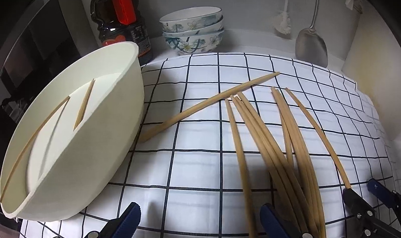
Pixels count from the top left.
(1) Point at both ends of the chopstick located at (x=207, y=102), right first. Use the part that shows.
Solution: (x=279, y=72) and (x=137, y=141)
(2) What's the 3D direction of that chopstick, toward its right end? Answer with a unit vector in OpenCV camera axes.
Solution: [0.84, -0.46, 0.29]
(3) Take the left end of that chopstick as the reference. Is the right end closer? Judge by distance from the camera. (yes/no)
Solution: no
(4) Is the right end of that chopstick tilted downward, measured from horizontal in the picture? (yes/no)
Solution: no
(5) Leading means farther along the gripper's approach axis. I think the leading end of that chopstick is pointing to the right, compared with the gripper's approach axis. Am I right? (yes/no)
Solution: yes
